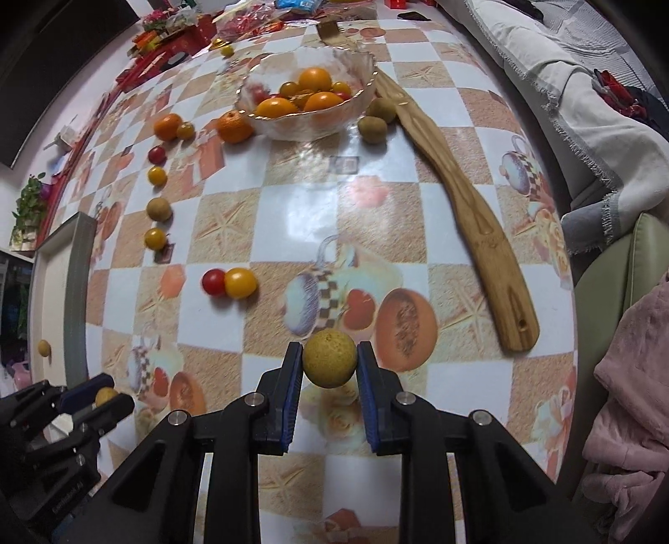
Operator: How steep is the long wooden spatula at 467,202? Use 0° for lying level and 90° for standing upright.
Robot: 1 degree
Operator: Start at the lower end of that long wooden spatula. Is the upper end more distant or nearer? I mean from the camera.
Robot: More distant
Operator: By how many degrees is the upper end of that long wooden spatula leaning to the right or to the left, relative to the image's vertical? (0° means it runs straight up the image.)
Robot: To the left by 28 degrees
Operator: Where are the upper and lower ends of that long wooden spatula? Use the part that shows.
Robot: 374,73 and 524,351
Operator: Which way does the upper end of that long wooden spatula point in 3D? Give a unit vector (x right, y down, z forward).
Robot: [-0.28, -0.91, 0.30]
